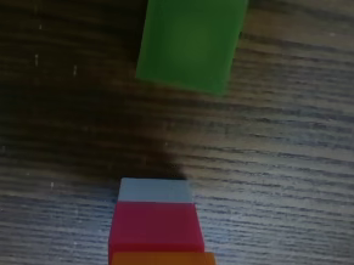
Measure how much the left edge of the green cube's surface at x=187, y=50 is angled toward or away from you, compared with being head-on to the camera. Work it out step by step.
Normal (right, down, forward): (-0.04, 0.21, -0.98)
Result: away by 1°

